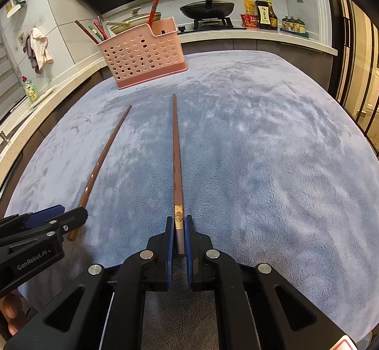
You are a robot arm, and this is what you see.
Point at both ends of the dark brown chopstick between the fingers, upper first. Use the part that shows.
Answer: 174,94 and 180,257
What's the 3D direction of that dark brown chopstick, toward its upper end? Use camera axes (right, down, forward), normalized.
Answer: (-0.07, -0.77, 0.63)
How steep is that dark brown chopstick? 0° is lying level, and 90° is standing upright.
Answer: 1 degree
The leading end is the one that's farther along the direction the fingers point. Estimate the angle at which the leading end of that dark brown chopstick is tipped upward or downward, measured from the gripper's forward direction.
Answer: 38 degrees upward
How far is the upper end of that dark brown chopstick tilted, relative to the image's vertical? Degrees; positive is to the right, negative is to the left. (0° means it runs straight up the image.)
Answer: -2
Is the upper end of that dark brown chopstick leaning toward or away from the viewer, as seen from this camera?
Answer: away from the viewer
